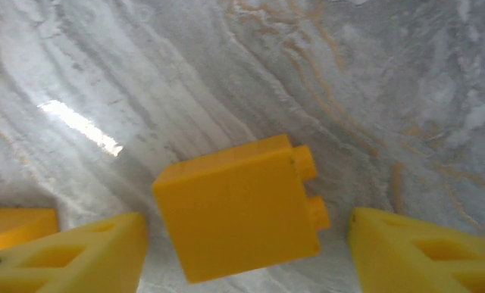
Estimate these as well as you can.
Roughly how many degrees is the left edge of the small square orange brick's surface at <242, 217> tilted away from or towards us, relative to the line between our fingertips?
2 degrees away from us.
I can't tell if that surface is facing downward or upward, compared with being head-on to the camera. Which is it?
Downward.
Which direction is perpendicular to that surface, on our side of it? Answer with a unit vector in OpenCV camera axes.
(-0.05, 0.28, -0.96)
